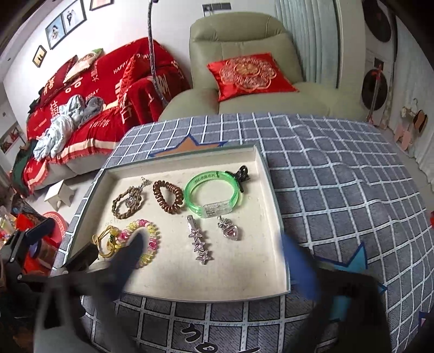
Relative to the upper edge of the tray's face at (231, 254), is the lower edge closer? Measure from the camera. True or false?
true
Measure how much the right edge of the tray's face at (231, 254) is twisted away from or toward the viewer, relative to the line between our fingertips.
9° toward
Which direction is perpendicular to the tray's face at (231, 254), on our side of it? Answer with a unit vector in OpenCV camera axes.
(-0.13, -0.68, -0.72)
